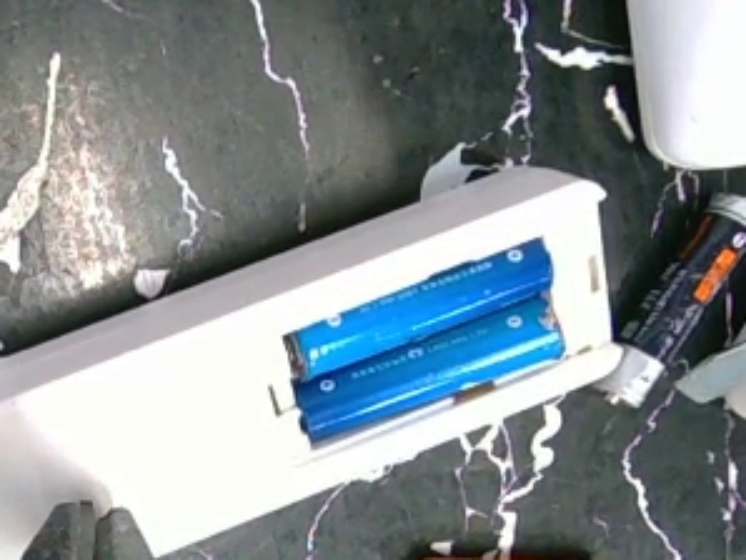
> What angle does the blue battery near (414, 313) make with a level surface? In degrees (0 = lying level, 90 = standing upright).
4 degrees
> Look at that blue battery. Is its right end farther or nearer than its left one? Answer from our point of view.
Farther
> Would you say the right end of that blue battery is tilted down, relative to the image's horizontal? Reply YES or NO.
NO
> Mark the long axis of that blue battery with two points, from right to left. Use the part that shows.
(551, 260) and (287, 361)
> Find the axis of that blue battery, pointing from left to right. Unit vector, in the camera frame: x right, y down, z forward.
(0.89, -0.33, 0.32)
